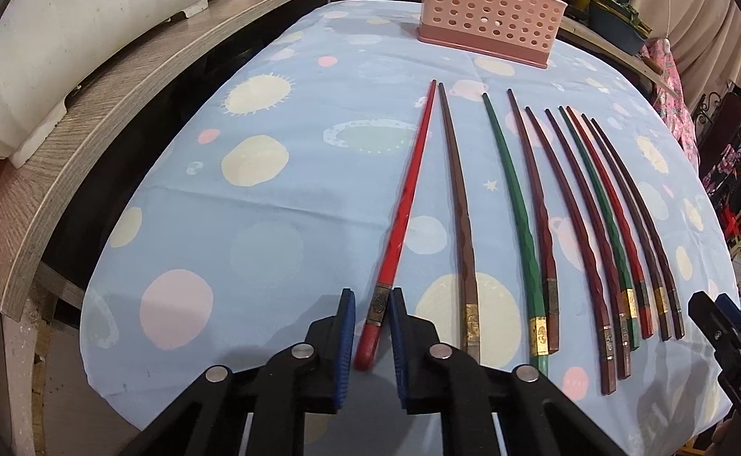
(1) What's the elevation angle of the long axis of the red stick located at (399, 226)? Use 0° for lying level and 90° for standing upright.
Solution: 0°
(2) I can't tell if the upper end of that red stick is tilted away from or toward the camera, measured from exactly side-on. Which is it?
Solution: away from the camera
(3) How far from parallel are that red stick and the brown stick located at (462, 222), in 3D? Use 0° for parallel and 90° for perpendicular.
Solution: 10°
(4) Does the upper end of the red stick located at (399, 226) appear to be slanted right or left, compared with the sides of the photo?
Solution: right
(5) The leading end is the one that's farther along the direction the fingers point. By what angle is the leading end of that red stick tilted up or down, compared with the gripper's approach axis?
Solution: 42° up
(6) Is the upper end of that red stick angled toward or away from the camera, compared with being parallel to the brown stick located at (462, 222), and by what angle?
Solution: 0°
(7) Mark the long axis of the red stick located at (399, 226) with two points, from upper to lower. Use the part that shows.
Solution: (434, 80) and (360, 371)
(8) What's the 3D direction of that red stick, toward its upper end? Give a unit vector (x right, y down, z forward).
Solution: x=0.26, y=-0.82, z=0.51
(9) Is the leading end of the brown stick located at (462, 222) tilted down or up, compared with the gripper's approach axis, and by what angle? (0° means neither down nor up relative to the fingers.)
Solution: 41° up
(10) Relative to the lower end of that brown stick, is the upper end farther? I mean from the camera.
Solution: yes
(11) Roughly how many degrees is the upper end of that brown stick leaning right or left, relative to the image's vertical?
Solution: 6° left
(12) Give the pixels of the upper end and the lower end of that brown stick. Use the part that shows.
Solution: (440, 83) and (470, 363)
